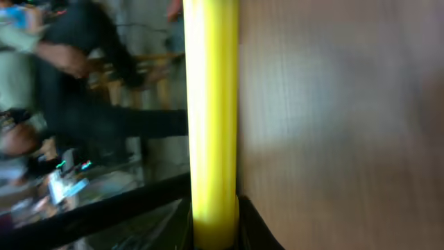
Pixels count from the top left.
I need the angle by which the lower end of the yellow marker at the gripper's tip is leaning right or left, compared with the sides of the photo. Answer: 0°
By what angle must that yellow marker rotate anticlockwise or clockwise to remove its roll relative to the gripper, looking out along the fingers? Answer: 0°
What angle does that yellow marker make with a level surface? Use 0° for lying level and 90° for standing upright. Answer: 3°
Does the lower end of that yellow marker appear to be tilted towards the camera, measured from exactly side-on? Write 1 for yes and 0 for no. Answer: 0
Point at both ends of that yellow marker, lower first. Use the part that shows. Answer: (214, 249) and (212, 0)
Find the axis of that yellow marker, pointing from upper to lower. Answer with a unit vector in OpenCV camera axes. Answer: x=0.00, y=0.98, z=0.19
